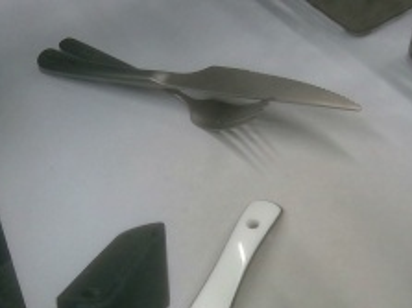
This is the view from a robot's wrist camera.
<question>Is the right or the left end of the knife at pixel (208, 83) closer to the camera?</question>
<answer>The right end.</answer>
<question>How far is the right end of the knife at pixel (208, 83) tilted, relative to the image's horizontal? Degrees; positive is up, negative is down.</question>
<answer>-5</answer>
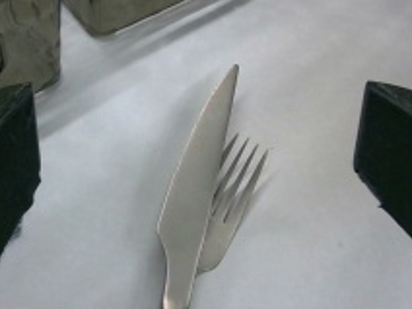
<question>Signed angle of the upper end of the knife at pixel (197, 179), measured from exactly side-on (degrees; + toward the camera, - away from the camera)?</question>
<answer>-22</answer>
